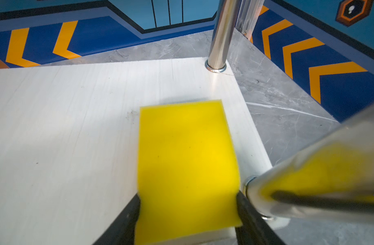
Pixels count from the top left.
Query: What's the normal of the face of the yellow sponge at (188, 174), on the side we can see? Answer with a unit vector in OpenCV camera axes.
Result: (0.02, -0.48, -0.88)
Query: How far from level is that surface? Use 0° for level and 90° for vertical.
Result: 3°
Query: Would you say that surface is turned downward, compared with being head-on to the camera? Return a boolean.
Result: false
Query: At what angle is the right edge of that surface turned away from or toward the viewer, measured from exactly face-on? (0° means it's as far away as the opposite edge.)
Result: 2° away
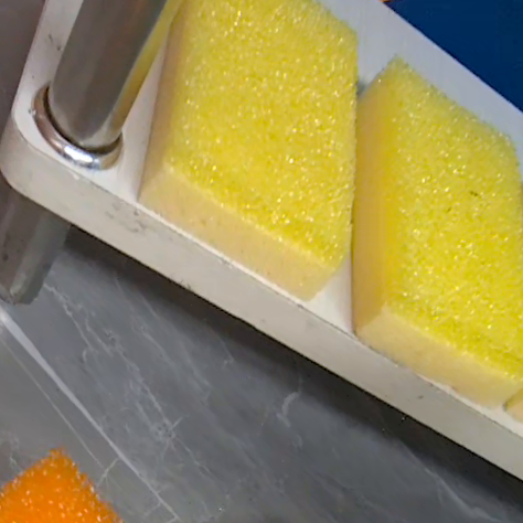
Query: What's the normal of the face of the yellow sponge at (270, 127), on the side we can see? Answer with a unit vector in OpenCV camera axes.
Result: (0.57, -0.60, -0.56)
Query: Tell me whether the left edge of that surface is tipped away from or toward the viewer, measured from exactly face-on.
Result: toward
